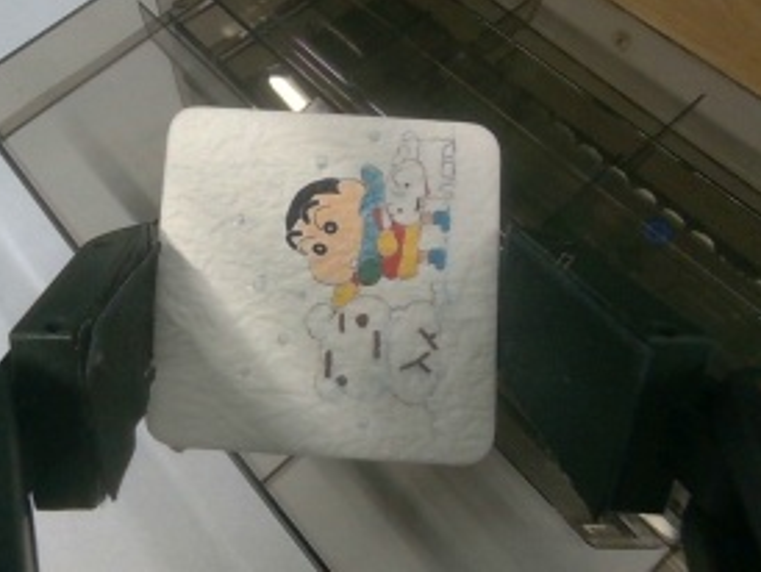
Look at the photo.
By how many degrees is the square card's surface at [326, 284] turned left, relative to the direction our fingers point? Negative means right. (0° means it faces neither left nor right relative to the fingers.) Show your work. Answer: Normal (right, down, forward): (0.15, -0.05, -0.99)
Fingers: (-0.18, -0.38, 0.91)
Result: 2
